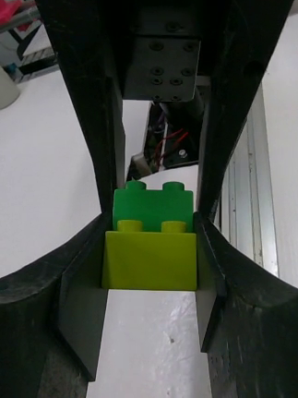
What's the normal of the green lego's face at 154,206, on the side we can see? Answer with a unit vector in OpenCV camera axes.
x=0.00, y=-0.38, z=-0.92
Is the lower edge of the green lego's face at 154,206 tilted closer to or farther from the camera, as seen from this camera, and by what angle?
Closer by 21 degrees.
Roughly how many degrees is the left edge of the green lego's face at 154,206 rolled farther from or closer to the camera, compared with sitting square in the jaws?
Closer by 3 degrees.
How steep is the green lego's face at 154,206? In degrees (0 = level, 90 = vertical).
28 degrees.
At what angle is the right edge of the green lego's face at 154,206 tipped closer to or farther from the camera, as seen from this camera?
Farther by 1 degree.
